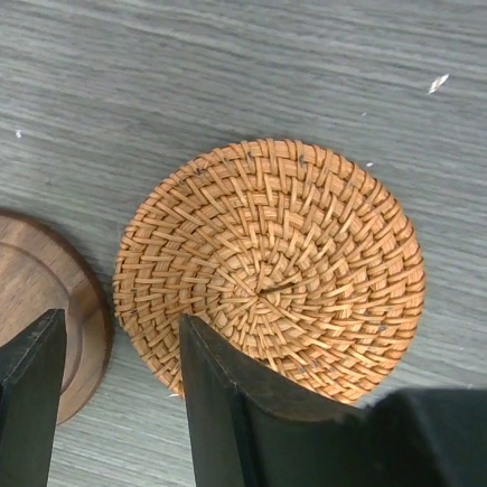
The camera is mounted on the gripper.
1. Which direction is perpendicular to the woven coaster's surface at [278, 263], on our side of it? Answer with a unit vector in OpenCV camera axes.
[0.08, 0.15, -0.99]
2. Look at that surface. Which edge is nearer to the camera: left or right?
left
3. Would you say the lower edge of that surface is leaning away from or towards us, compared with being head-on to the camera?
away
